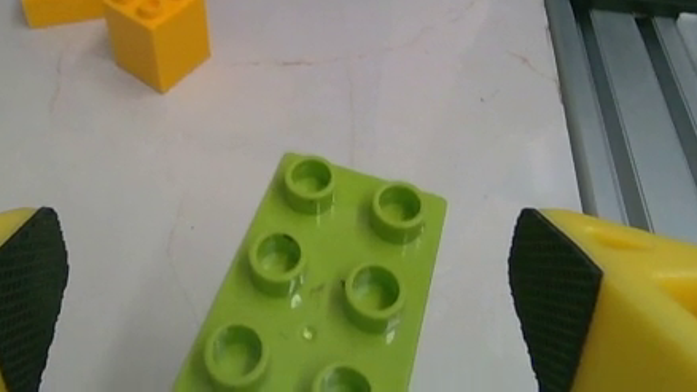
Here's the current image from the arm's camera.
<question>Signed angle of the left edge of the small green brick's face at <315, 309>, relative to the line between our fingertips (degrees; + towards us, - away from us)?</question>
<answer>0</answer>
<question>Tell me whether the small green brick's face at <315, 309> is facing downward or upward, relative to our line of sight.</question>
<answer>Upward.</answer>
